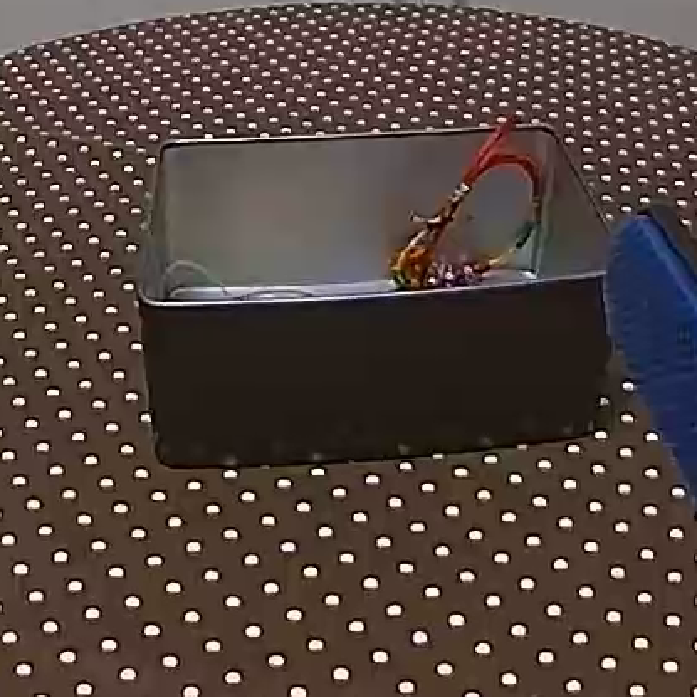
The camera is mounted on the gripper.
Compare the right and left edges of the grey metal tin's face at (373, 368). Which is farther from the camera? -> right
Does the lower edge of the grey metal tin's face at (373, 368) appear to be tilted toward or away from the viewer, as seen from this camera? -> away
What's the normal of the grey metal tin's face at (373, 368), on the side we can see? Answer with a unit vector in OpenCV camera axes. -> x=0.10, y=0.65, z=-0.75
